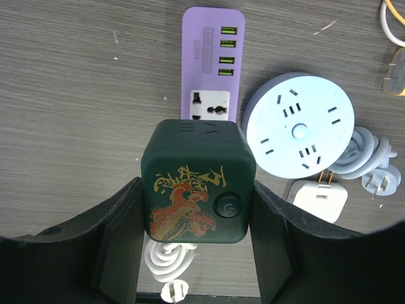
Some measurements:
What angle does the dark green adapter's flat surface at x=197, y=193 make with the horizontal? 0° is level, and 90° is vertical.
7 degrees
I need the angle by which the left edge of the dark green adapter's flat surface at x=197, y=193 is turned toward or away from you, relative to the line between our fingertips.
0 degrees
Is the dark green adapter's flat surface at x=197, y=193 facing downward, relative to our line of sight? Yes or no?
yes
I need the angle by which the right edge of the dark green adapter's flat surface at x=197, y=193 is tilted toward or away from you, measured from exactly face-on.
1 degree toward me
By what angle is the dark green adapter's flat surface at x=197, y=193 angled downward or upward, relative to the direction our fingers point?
31 degrees upward
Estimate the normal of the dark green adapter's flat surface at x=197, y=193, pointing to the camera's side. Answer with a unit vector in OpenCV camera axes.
(0.01, 0.33, -0.94)
